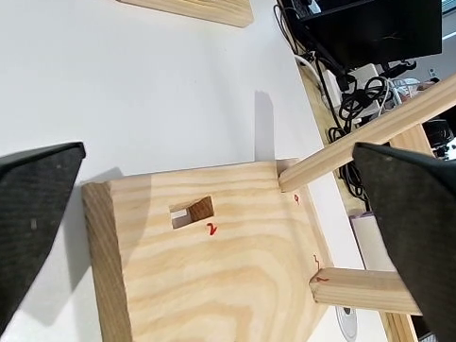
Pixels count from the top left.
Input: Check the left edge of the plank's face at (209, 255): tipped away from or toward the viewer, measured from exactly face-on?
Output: toward
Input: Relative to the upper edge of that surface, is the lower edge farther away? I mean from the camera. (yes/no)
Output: no
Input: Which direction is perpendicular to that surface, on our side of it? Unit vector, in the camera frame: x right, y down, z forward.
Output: [0.78, -0.27, -0.57]
